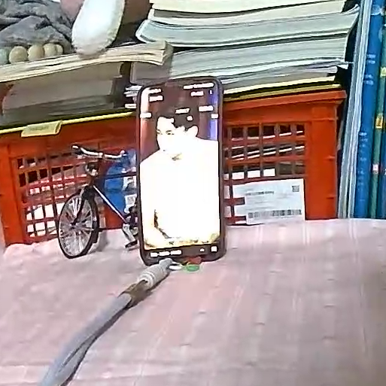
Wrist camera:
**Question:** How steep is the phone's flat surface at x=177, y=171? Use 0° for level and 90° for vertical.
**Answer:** 75°.

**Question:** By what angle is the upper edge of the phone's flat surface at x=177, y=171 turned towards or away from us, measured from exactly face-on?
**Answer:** 4° away.

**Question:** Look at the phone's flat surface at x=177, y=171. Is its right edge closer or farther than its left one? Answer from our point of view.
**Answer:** Closer.

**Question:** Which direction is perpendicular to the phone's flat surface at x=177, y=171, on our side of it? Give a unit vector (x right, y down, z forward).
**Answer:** (-0.17, -0.02, -0.98)

